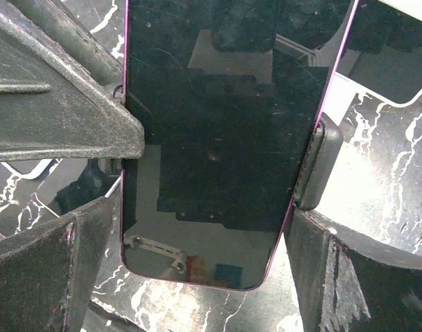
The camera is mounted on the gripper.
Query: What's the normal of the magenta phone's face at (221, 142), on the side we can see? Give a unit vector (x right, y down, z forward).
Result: [-0.06, 0.42, -0.90]
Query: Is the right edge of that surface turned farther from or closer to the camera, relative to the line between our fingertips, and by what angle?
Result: 4 degrees closer.
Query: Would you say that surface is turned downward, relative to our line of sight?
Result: Yep.
